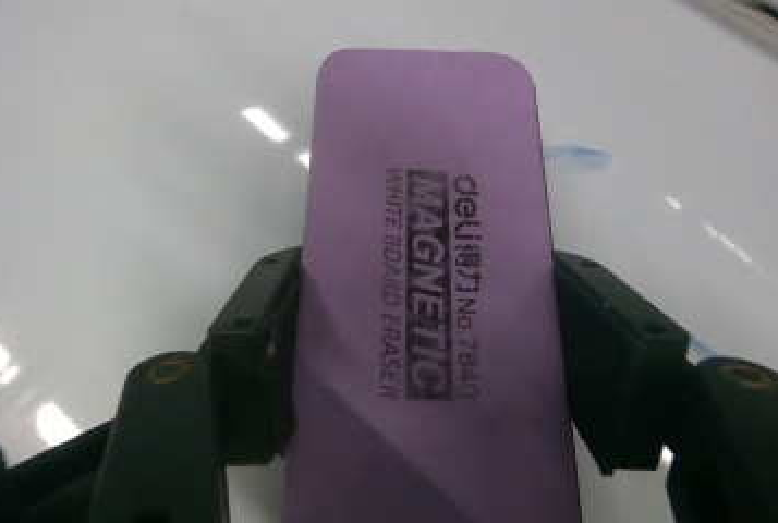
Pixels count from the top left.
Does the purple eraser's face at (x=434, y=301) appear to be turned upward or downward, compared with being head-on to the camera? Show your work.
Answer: Normal (right, down, forward): [0.02, -0.27, -0.96]
Result: up
